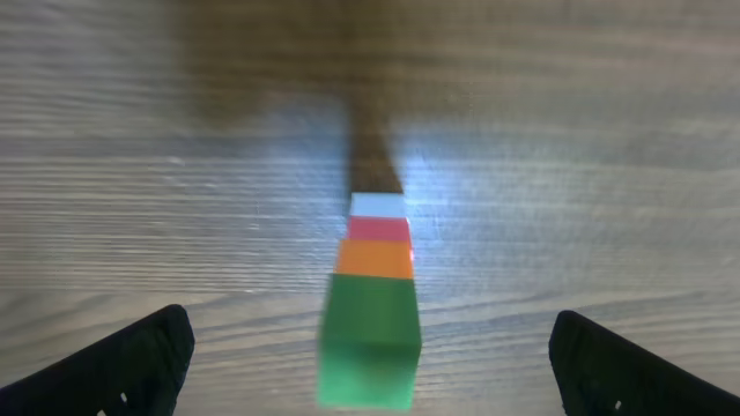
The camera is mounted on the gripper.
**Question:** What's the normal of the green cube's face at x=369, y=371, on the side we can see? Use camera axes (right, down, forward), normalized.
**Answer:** (-0.06, 0.28, -0.96)

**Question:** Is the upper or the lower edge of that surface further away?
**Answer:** lower

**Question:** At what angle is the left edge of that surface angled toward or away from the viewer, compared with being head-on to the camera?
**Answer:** 5° away

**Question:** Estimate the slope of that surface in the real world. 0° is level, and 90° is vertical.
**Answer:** 9°

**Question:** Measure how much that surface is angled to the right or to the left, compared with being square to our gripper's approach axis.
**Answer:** 3° left

